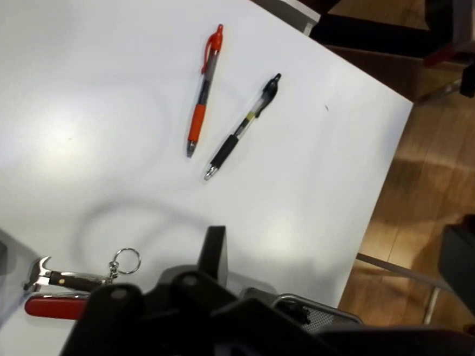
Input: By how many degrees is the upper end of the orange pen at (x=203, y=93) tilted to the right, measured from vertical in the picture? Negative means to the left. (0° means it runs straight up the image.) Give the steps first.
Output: Ends: upper (x=219, y=23); lower (x=189, y=157)
Result: 12
